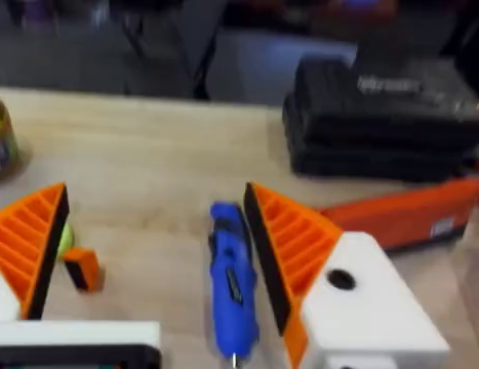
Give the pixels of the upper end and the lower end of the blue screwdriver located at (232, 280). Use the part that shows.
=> (227, 201) and (238, 368)
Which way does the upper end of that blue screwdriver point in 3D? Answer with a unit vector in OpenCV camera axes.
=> x=-0.07, y=-0.73, z=0.68
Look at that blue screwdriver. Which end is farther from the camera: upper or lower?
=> the upper end
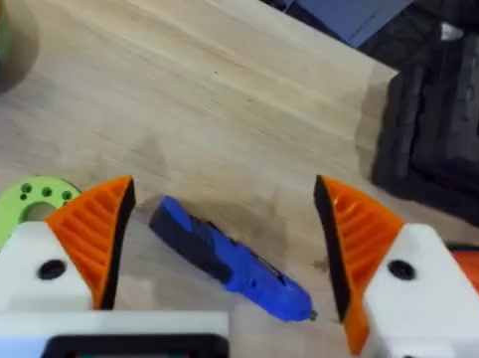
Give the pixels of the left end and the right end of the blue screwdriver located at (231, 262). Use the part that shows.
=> (154, 210) and (314, 319)
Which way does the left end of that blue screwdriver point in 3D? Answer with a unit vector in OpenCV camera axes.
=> x=-0.78, y=-0.58, z=-0.25
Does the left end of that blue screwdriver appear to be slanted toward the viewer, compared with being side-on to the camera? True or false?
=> true
